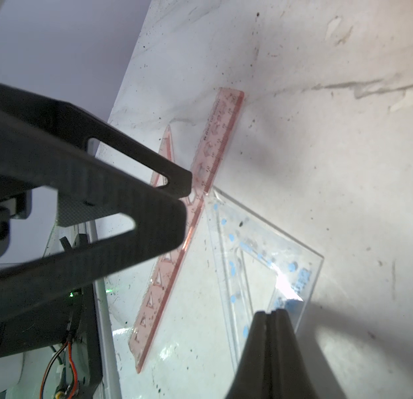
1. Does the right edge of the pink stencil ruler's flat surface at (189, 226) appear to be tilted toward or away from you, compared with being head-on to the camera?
toward me
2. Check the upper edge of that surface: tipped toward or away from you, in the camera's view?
away from me
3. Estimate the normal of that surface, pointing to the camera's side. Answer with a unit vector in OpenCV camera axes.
[-0.80, -0.17, -0.57]
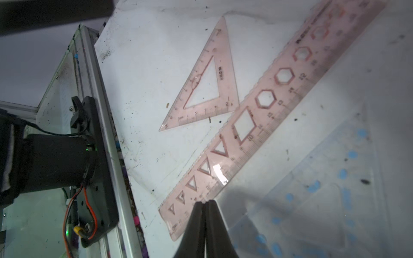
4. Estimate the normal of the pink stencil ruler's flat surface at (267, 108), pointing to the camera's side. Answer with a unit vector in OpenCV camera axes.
[-0.48, -0.14, -0.86]
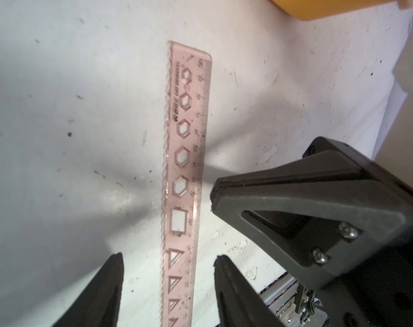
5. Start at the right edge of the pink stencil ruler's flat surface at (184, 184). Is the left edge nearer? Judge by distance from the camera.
yes
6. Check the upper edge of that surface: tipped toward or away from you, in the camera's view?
toward me
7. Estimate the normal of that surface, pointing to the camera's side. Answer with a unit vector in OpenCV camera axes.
[0.71, 0.22, -0.67]
